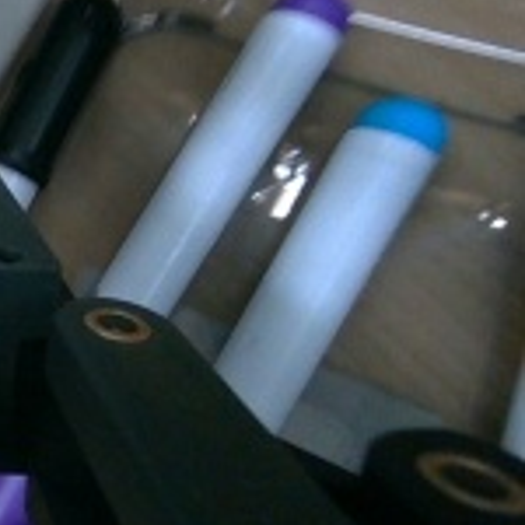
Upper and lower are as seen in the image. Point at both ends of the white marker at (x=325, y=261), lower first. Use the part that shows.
(x=240, y=411) and (x=416, y=100)
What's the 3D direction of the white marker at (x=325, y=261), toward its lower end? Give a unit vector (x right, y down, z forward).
[-0.44, 0.88, -0.15]
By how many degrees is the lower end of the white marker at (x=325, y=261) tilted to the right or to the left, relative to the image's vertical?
Left by 30 deg.
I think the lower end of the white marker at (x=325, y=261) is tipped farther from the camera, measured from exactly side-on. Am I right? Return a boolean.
False
